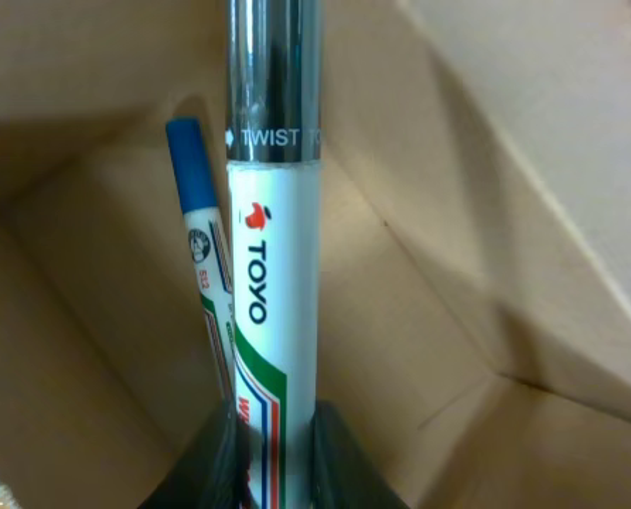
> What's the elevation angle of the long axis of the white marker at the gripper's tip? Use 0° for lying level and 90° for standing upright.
12°
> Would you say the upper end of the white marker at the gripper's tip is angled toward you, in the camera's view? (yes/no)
yes
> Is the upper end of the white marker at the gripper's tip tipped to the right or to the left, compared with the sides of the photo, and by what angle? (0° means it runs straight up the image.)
0°
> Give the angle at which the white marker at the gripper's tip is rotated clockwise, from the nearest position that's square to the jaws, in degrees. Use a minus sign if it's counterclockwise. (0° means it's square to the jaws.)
-1
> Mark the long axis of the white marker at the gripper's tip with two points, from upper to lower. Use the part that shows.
273,0 and 275,508
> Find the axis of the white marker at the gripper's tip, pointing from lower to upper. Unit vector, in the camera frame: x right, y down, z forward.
x=0.01, y=-0.98, z=-0.18
